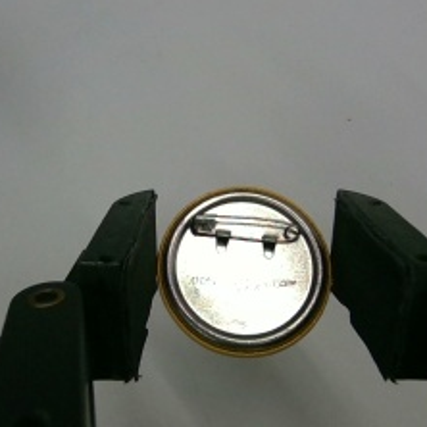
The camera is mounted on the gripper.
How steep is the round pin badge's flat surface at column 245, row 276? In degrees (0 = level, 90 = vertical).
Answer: 5°
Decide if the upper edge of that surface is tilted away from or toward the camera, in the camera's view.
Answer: Away
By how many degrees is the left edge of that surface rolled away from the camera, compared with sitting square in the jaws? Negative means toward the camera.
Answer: 1
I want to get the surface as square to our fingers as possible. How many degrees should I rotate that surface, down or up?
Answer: Turn it down by 42°
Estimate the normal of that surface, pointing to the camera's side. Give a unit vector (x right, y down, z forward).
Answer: (0.00, -0.36, -0.93)
